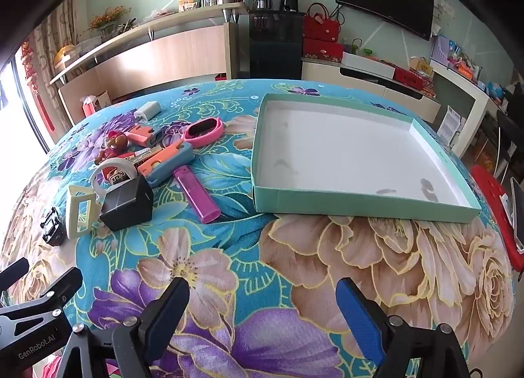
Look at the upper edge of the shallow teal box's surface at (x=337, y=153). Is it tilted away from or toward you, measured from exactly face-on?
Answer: Away
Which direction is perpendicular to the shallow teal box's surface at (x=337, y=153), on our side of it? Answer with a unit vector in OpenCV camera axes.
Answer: (-0.02, -0.70, -0.72)
